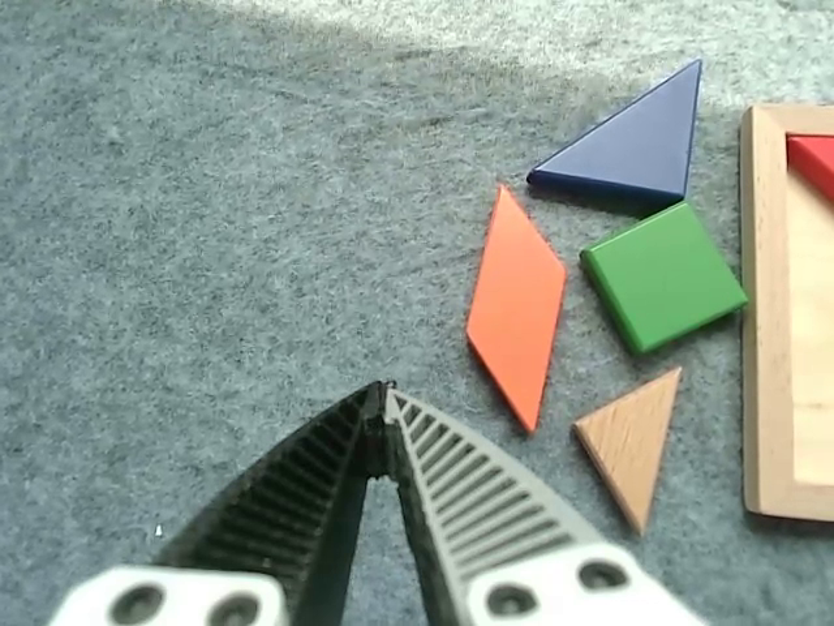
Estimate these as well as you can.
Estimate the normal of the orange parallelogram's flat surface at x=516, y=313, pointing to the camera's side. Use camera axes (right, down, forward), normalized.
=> [-0.09, -0.18, -0.98]
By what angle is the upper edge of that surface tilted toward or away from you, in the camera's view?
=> 11 deg away
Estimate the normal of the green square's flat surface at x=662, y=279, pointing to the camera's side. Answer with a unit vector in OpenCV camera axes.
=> [-0.08, -0.19, -0.98]
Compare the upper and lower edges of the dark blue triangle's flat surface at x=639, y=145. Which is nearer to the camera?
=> lower
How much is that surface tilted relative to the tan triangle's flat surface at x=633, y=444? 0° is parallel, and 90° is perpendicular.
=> 1 deg
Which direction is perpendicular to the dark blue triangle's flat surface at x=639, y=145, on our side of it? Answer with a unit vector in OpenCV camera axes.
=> [-0.07, -0.19, -0.98]
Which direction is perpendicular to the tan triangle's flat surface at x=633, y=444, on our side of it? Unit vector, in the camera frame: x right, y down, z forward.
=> [-0.06, -0.19, -0.98]
